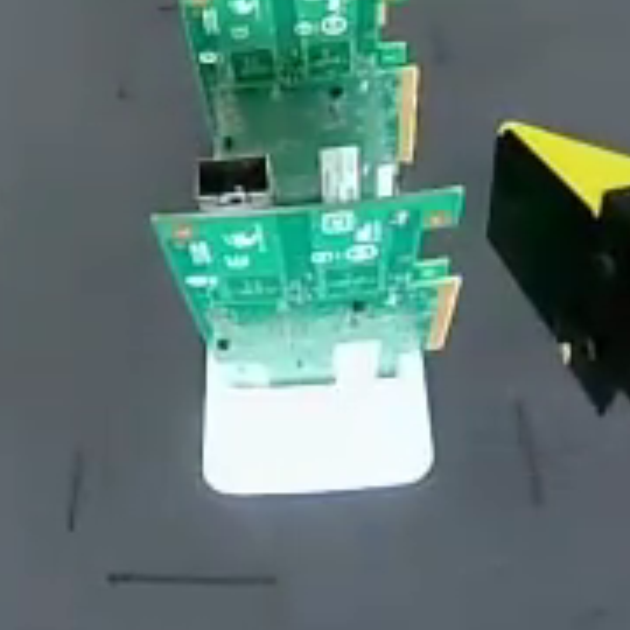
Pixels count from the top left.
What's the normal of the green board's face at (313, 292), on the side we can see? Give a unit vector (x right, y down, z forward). x=0.06, y=0.91, z=-0.40
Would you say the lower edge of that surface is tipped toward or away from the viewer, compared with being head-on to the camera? Away
